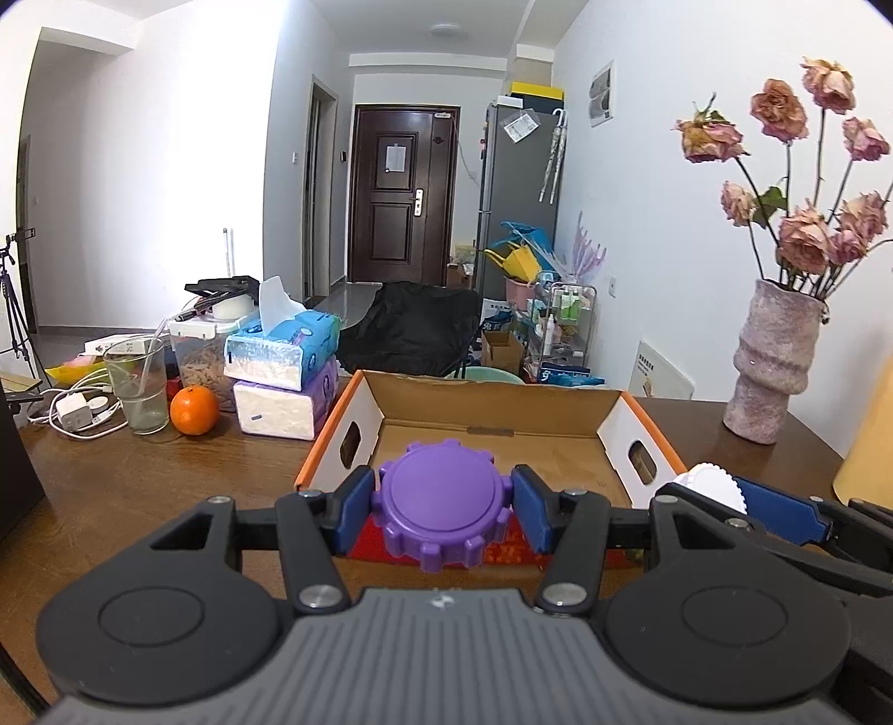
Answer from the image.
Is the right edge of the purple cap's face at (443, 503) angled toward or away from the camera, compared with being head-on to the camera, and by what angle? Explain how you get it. Normal (right, down, forward): [-0.02, -0.76, -0.64]
Result: Toward the camera by 2°
